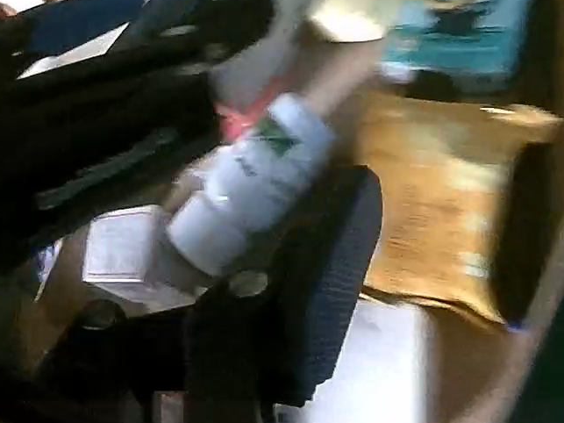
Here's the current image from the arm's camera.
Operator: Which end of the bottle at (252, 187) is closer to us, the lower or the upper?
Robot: Upper.
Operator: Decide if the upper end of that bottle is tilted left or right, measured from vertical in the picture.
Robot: Right.
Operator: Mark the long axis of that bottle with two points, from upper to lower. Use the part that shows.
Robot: (315, 113) and (191, 263)
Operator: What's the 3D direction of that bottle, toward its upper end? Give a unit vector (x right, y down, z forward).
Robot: (0.64, -0.75, -0.15)
